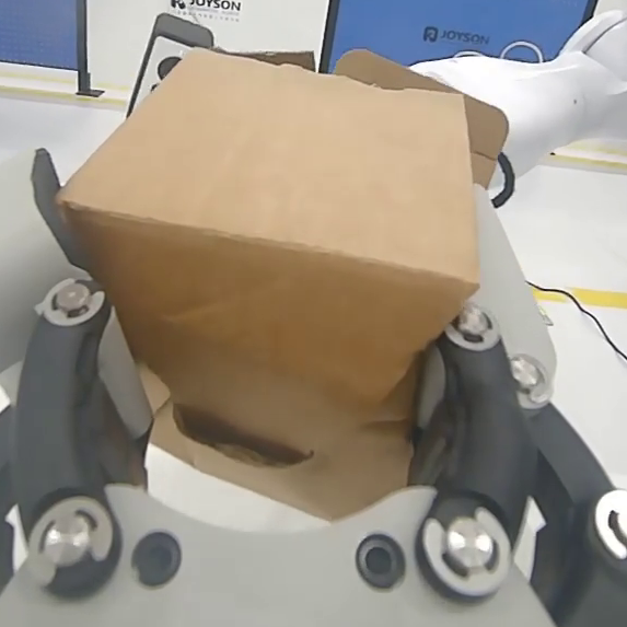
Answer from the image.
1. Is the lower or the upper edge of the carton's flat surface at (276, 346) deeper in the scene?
lower
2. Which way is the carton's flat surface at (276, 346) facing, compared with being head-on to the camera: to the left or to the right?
left
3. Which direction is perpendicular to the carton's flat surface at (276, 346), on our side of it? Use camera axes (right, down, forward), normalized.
[-0.16, 0.73, -0.67]
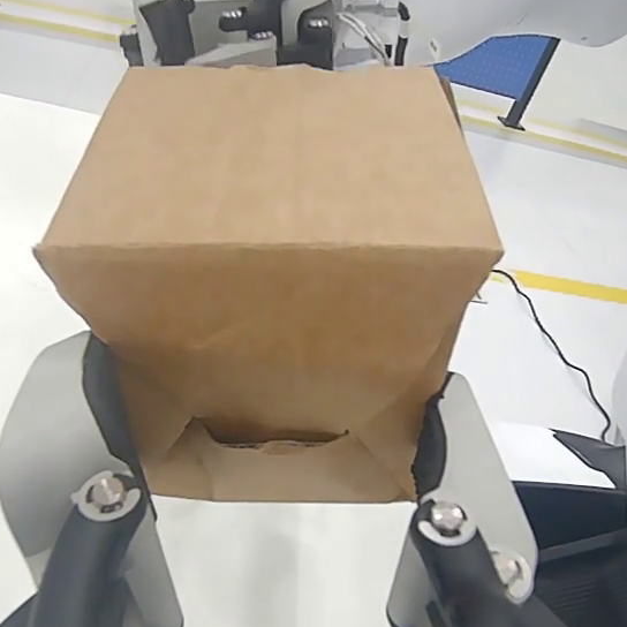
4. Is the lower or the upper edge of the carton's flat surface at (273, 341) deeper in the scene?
lower
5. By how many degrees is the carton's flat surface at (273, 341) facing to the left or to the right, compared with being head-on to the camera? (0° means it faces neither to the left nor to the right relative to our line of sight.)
left by 4 deg
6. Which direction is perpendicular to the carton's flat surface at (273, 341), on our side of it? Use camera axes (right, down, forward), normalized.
[0.00, 0.70, -0.72]
